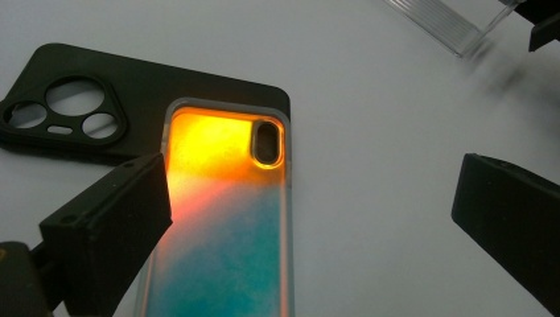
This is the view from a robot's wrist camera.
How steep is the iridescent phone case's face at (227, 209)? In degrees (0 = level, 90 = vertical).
6°.
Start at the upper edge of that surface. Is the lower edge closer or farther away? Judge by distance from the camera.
Closer.
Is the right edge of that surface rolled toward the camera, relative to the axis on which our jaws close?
Nope.
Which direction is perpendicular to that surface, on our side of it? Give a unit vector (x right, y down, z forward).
(0.27, -0.38, -0.88)
